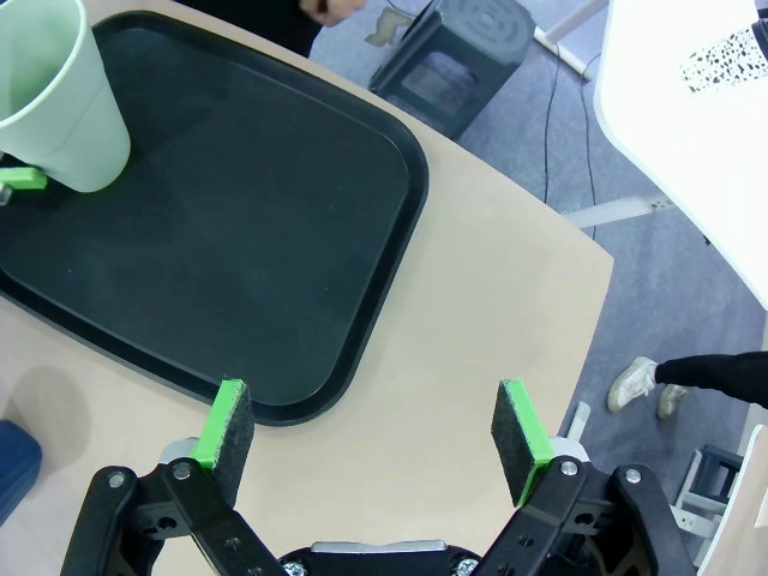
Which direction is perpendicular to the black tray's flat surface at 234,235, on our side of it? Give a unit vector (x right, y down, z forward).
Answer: x=0.30, y=-0.05, z=-0.95
